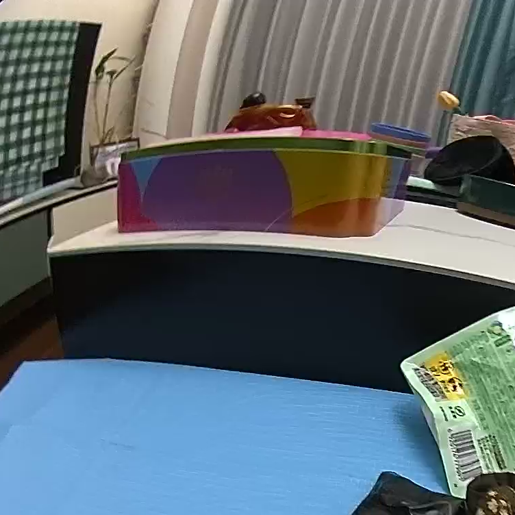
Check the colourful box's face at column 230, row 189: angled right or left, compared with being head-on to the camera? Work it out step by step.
Normal (right, down, forward): x=-0.41, y=0.22, z=-0.88
Result: Left
